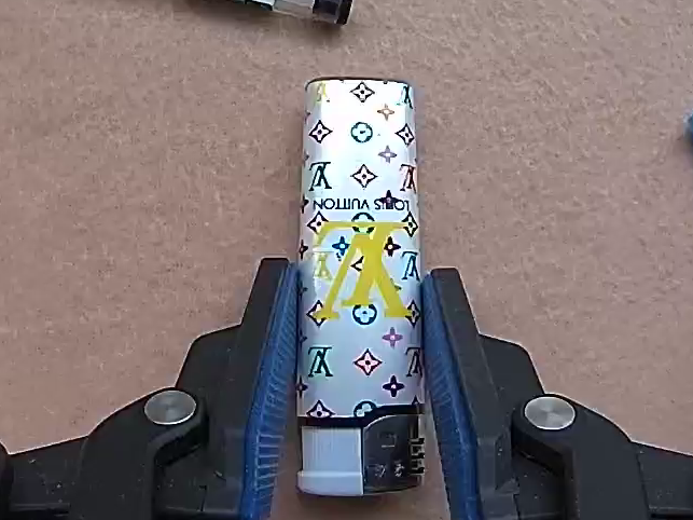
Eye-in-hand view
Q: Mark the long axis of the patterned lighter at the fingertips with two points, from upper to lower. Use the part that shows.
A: (361, 79) and (358, 495)
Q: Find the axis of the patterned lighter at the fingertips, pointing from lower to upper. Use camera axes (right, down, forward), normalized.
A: x=0.01, y=-0.98, z=0.17
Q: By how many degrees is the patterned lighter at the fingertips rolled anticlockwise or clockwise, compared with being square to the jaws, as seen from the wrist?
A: 0 deg.
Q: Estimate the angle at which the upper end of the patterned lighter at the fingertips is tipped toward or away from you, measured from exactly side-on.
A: Away by 8 deg.
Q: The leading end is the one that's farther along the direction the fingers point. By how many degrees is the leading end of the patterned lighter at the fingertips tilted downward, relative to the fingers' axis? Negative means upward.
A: -51
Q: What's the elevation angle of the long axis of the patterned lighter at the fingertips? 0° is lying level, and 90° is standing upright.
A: 0 deg.
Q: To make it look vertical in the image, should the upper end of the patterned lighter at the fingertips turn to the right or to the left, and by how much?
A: 0 deg.
